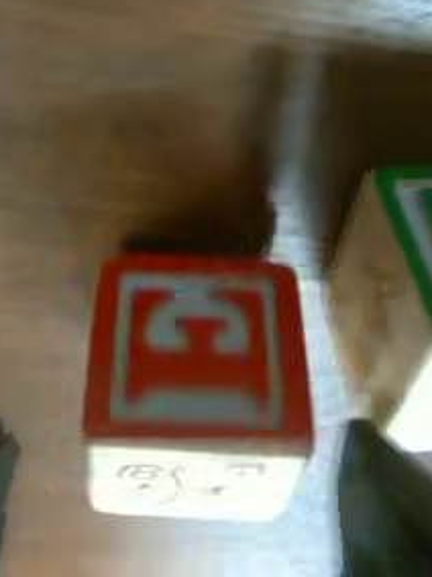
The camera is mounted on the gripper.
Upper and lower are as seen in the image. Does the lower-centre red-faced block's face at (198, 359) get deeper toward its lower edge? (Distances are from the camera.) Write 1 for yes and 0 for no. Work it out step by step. Normal (right, down, forward): x=0.12, y=-0.55, z=-0.83
Result: 0
